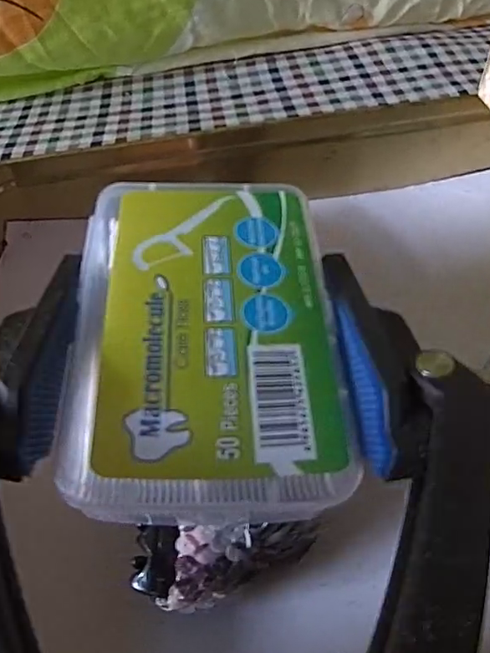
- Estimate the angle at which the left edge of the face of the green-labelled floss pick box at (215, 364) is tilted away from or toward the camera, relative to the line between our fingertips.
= away from the camera by 2°
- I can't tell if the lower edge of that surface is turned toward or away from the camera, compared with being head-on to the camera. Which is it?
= toward the camera
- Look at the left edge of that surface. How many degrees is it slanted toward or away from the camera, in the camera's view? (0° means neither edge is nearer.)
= 0°
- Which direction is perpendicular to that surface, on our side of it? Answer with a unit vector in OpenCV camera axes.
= x=0.04, y=-0.49, z=-0.87
